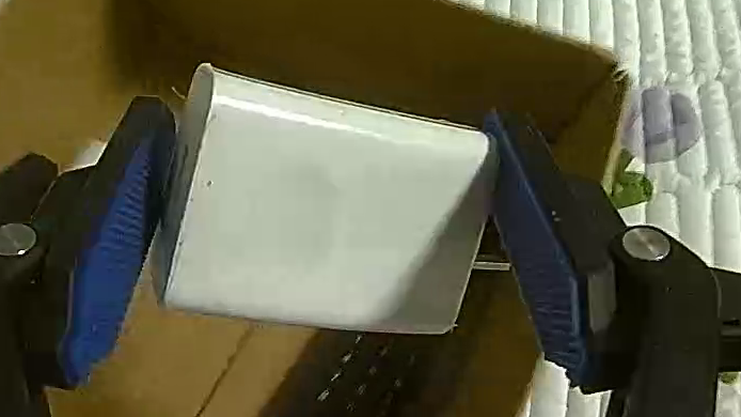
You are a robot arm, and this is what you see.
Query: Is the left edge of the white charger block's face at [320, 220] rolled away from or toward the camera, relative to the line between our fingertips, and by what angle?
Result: 12 deg toward the camera
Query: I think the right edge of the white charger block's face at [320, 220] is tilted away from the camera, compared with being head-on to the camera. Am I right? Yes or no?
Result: Yes
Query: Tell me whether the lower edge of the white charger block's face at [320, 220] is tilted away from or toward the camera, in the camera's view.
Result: Away from the camera
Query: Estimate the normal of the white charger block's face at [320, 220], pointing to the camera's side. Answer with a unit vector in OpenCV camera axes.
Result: [0.27, 0.38, -0.89]
